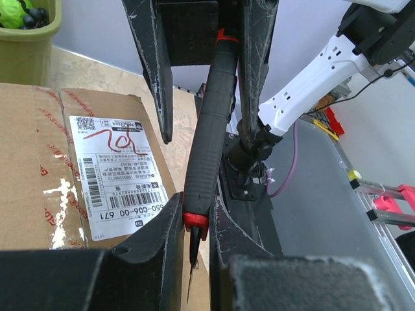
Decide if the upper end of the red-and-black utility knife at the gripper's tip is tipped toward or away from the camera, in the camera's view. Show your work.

Ends: upper [228, 30]; lower [186, 267]
Axis, lower to upper (right, down, forward): (0.16, -0.92, 0.35)
Result: away

